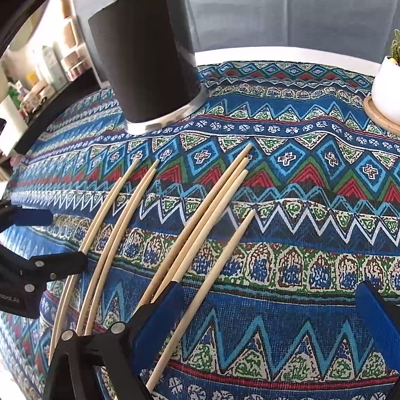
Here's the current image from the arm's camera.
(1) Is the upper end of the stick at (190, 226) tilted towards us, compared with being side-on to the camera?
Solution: No
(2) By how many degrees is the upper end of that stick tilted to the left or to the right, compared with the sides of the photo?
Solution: 34° to the right
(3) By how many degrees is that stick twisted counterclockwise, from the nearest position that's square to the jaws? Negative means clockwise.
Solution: -33
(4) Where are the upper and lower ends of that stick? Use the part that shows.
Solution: (251, 144) and (138, 314)
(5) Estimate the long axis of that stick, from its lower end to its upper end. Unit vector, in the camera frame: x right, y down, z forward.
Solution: (0.56, -0.76, 0.32)
